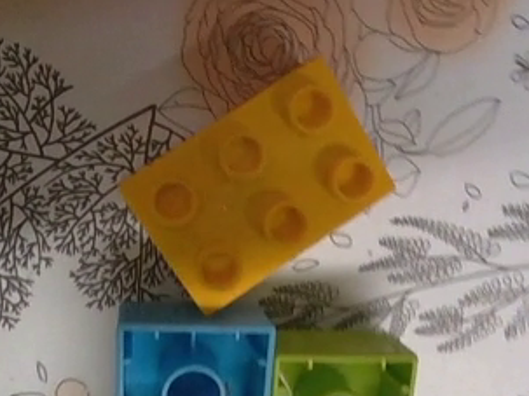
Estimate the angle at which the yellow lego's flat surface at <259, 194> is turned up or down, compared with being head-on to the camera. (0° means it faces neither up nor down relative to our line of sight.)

Down by 4°.

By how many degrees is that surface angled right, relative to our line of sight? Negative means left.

9

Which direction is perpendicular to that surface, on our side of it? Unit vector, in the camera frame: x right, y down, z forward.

[0.16, 0.07, -0.99]

